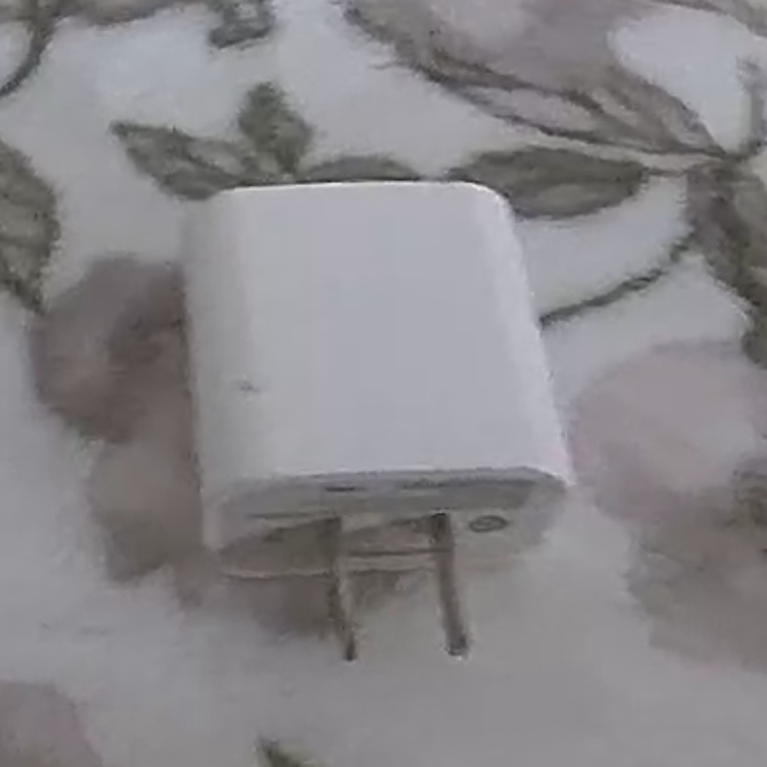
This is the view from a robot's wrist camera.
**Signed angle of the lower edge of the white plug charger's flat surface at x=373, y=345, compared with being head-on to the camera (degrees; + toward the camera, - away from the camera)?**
34

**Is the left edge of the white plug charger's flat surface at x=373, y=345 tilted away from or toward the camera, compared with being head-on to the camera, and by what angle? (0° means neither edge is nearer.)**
7° toward

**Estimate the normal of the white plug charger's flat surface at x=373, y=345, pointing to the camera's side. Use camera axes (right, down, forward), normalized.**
[0.11, -0.52, -0.85]

